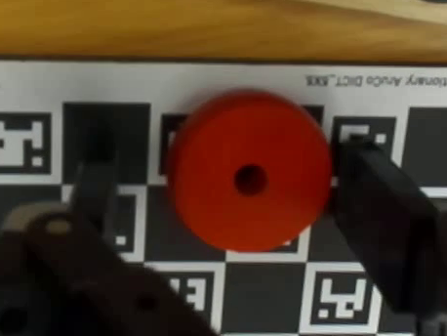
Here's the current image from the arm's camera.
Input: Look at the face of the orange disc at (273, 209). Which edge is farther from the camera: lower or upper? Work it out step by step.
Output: Normal (right, down, forward): [0.19, 0.37, -0.91]
Result: the lower edge
